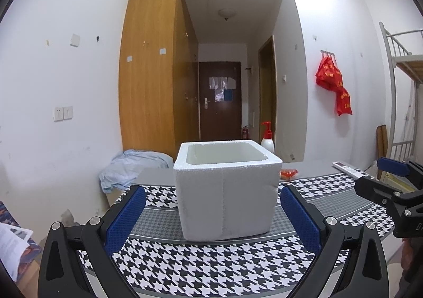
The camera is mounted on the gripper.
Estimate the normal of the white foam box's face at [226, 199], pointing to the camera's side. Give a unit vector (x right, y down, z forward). [0.10, 0.27, -0.96]
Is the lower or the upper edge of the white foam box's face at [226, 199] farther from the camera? lower
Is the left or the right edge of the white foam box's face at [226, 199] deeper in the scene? right
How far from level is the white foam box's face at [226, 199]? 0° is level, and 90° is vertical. 89 deg
